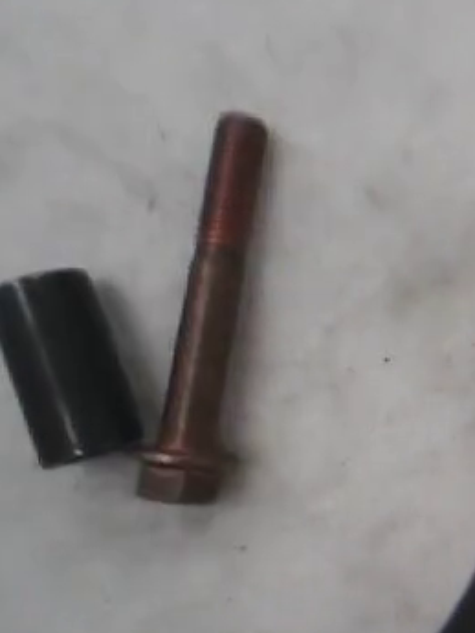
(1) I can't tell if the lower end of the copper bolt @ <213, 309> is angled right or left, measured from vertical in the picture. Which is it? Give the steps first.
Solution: Ends: lower <177, 503>; upper <248, 115>
Result: left
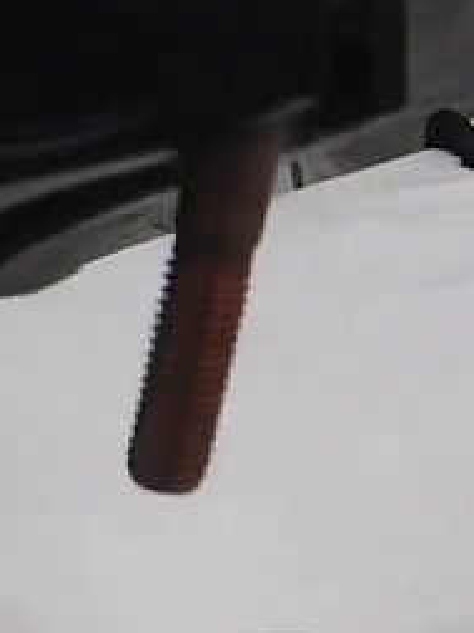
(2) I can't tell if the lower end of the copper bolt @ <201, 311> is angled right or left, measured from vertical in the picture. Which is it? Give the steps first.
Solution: Ends: lower <165, 493>; upper <239, 120>
Result: left
